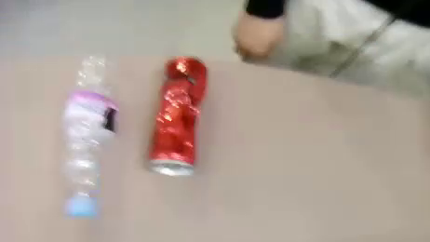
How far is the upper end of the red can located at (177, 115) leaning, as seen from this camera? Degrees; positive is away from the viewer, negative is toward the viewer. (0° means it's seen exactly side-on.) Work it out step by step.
Ends: upper (188, 56); lower (169, 175)
Axis, lower to upper (right, down, forward): [0.10, -0.92, 0.38]
Result: 23

